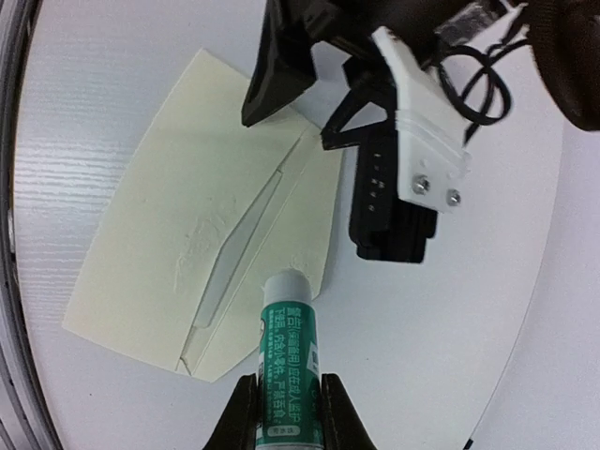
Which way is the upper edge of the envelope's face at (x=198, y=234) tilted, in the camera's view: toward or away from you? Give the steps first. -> Normal (right, down, forward): (0.41, 0.22, -0.89)
Result: Toward
